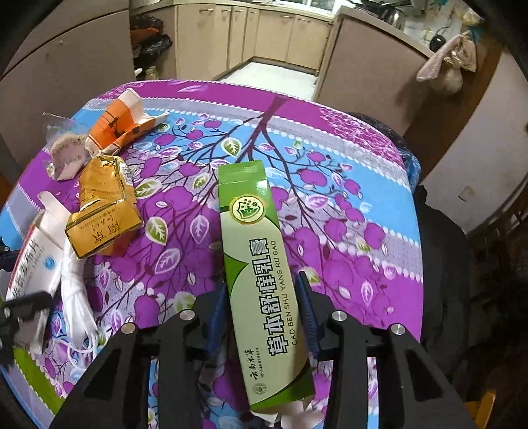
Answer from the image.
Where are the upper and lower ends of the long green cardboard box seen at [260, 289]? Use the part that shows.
[238, 162] and [285, 411]

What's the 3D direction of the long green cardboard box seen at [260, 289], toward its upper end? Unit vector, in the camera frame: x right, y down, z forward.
(-0.18, -0.79, 0.59)

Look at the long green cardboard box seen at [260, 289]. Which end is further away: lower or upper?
The upper end

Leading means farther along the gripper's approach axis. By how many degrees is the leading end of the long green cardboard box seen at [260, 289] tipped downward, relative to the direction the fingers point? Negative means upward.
-41

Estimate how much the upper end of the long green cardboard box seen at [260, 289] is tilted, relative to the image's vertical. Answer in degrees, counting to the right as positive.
-11

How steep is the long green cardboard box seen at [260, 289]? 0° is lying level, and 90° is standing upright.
6°

